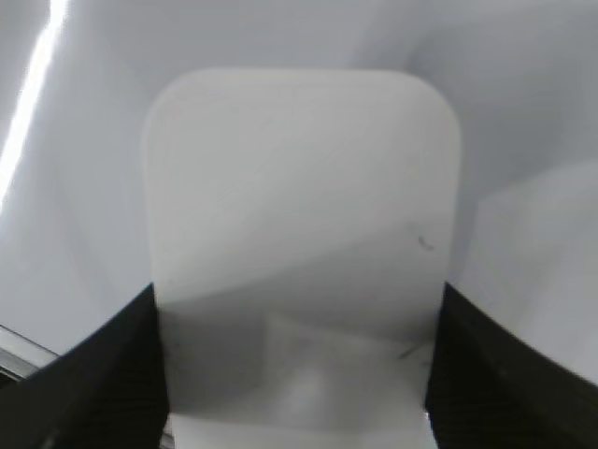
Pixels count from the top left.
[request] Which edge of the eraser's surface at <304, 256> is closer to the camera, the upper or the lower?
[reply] The upper edge.
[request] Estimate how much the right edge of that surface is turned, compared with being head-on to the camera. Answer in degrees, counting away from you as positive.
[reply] -1
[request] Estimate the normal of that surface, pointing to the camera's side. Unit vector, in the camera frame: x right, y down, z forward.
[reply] (-0.02, 0.34, -0.94)
